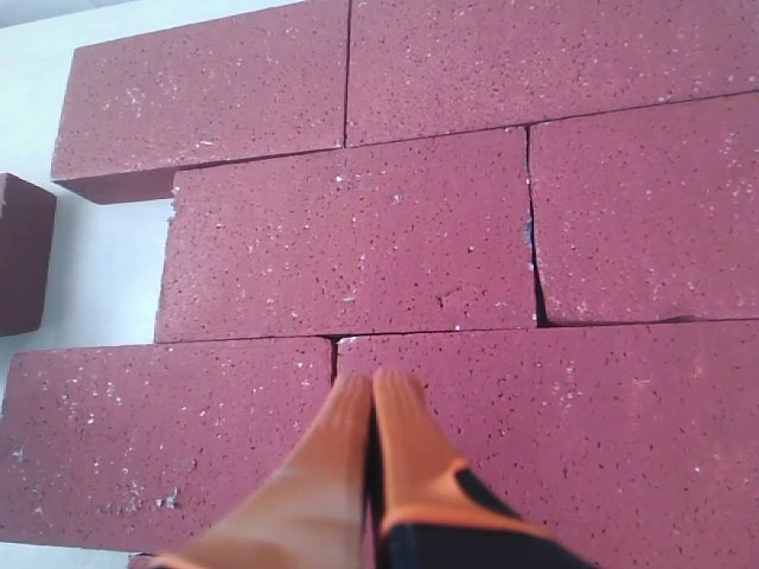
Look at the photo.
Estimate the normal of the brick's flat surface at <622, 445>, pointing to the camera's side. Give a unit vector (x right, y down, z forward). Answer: (-0.30, -0.24, -0.92)
